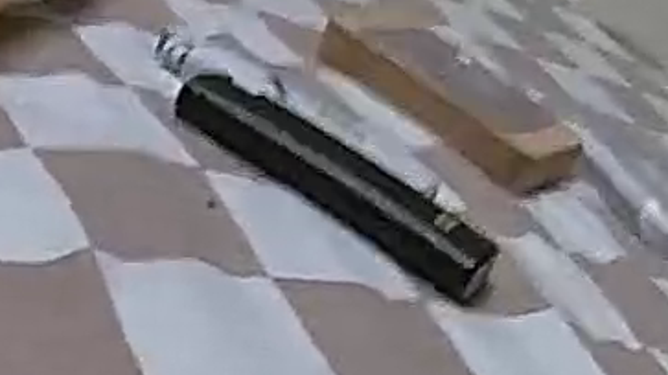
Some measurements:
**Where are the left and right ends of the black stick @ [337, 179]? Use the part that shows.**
[178, 81] and [489, 288]

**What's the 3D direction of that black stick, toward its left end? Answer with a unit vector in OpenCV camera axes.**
x=-0.81, y=-0.51, z=0.29

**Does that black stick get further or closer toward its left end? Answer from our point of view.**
Further.

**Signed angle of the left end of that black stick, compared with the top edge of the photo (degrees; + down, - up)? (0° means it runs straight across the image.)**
-34

